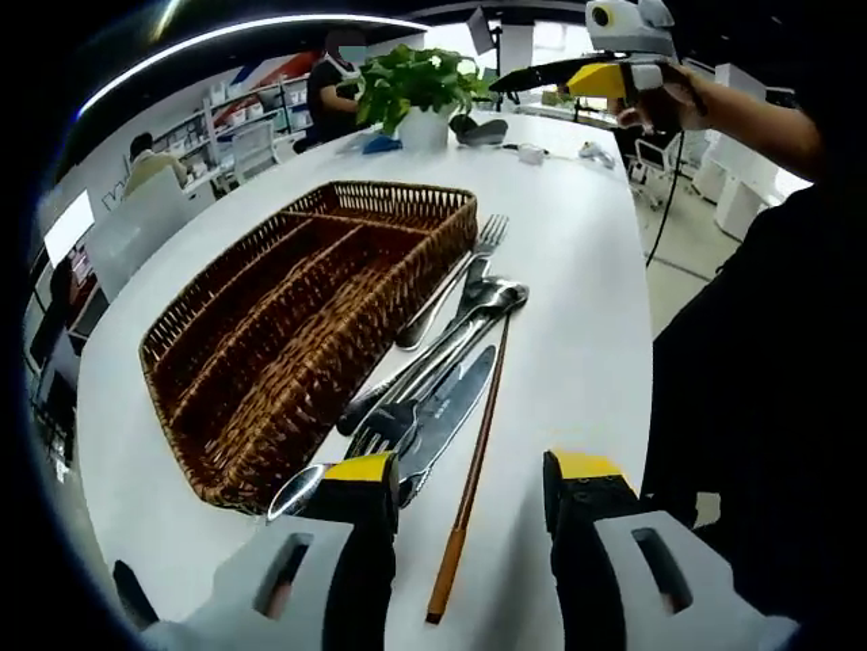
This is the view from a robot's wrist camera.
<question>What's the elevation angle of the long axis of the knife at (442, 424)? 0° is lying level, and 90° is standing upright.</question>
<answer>0 deg</answer>
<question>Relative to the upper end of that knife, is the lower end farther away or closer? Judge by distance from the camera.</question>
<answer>Closer</answer>
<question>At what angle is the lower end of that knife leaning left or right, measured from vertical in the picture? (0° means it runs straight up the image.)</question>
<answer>32 deg left</answer>
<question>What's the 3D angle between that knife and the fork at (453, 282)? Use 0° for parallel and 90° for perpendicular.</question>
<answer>2 deg</answer>
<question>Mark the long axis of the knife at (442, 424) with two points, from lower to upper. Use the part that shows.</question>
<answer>(391, 501) and (491, 344)</answer>
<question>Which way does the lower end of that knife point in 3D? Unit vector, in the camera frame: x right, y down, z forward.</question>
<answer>(-0.53, 0.66, -0.53)</answer>
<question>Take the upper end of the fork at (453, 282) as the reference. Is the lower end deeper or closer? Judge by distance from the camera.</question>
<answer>Closer</answer>
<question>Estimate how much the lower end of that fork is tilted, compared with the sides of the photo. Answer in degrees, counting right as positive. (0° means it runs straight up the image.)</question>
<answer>-39</answer>
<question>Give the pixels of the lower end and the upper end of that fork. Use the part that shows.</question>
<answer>(400, 348) and (507, 217)</answer>
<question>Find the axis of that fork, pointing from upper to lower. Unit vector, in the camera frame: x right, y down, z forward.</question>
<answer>(-0.50, 0.67, -0.55)</answer>
